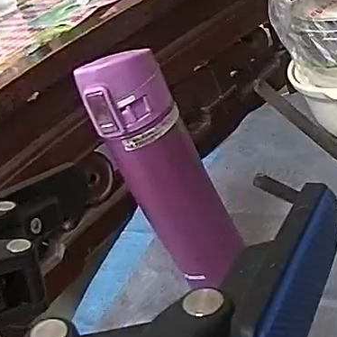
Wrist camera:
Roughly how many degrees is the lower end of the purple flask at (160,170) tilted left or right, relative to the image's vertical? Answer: 27 deg right
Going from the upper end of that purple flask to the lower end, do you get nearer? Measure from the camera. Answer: no
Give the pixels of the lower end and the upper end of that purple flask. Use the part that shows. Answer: (223,282) and (108,53)
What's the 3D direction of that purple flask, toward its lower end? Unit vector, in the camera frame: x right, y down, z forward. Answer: (0.39, 0.78, 0.49)
